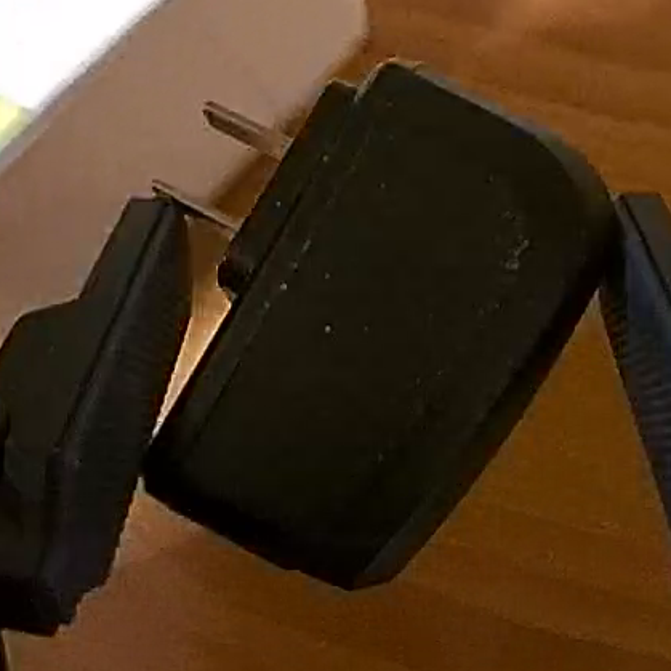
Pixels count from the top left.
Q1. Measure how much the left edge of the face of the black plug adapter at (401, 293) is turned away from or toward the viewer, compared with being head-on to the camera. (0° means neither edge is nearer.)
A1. 0°

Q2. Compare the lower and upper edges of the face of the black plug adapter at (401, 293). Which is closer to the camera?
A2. Lower

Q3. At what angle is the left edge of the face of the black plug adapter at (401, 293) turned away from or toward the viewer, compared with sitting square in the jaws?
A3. 0°

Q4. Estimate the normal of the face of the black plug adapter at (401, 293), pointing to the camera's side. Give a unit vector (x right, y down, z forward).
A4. (-0.06, -0.22, -0.97)

